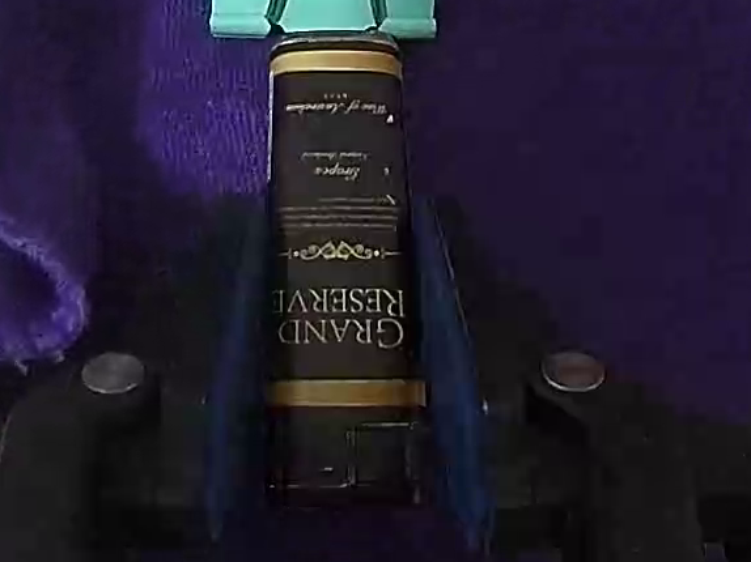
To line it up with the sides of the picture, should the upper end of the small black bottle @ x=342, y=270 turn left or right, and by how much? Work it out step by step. Ends: upper x=331, y=33; lower x=353, y=504
Result: turn it right by 3°
